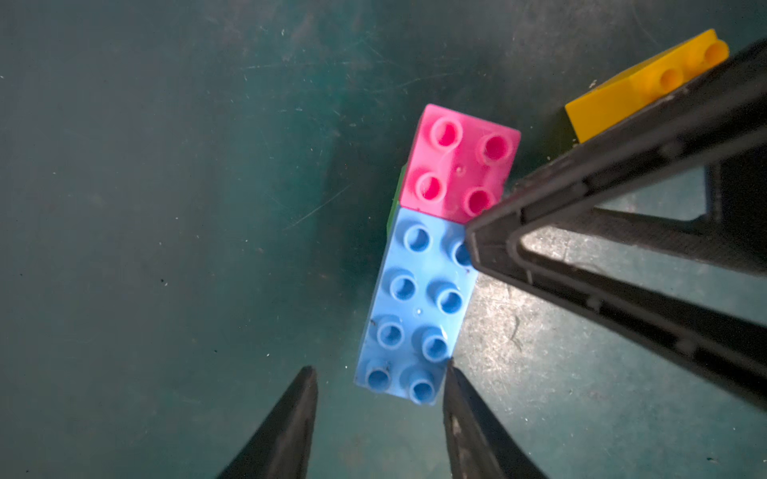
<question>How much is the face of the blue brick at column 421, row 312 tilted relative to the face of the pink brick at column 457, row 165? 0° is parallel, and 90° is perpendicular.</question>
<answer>4 degrees</answer>
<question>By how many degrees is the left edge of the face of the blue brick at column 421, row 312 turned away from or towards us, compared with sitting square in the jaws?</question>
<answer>away by 3 degrees</answer>
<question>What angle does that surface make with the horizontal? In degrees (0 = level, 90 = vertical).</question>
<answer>3 degrees</answer>
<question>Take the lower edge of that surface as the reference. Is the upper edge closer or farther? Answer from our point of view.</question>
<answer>closer</answer>
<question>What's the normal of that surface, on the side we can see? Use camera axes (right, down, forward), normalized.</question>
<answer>[-0.04, 0.15, -0.99]</answer>
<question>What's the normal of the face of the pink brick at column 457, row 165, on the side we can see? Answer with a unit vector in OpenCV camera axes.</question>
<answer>[-0.04, 0.08, -1.00]</answer>
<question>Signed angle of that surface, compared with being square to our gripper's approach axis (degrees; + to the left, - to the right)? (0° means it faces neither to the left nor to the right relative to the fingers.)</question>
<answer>3</answer>
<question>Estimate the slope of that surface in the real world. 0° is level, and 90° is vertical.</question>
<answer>6 degrees</answer>
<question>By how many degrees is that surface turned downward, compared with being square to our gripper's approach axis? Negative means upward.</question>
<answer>-24</answer>
